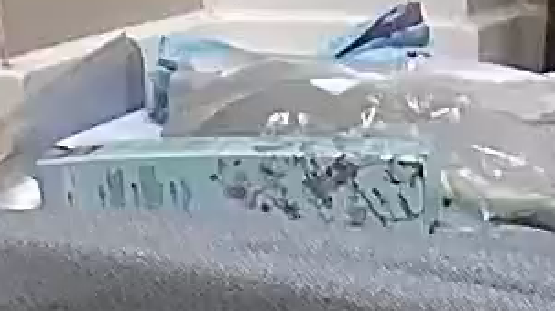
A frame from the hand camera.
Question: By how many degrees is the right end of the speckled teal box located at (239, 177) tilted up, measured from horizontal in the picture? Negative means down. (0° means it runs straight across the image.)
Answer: -1

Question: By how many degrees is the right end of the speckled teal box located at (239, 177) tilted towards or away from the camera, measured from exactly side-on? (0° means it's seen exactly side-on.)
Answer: towards by 15 deg

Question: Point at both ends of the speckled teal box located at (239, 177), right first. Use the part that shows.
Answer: (442, 187) and (35, 180)

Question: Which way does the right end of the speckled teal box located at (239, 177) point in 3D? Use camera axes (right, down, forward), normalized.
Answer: [0.97, 0.01, -0.23]

